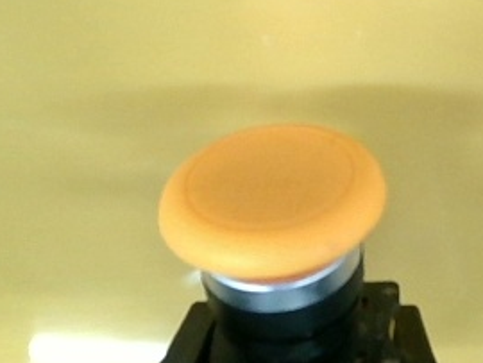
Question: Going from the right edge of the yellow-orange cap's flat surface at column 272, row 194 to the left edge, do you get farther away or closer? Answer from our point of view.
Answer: farther away

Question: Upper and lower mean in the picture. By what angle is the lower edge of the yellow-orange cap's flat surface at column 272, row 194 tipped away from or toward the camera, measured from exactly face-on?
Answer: toward by 47°

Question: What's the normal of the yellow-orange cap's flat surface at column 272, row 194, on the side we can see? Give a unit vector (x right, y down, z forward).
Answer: (-0.18, -0.74, -0.65)

